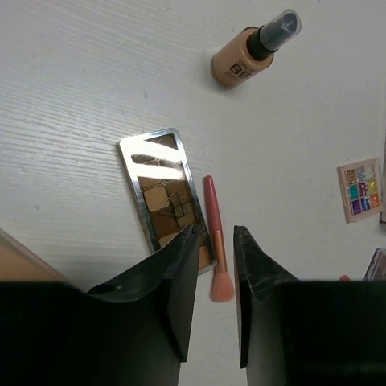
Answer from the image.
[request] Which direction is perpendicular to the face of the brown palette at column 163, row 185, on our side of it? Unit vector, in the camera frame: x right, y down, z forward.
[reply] x=0.40, y=-0.03, z=-0.91
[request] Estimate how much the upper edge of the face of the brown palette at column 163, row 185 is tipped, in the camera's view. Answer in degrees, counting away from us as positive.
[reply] 3
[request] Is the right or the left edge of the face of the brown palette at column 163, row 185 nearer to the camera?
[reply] Left
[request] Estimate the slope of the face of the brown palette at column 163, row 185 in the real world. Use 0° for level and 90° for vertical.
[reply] 1°
